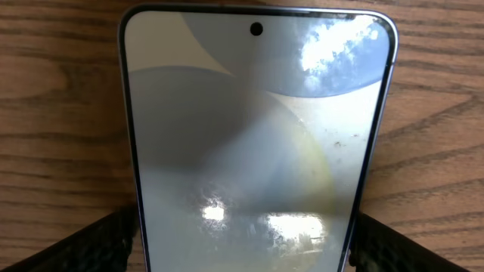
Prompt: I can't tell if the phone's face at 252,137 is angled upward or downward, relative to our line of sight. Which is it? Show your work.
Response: Normal (right, down, forward): (-0.02, 0.35, -0.94)
Result: Down

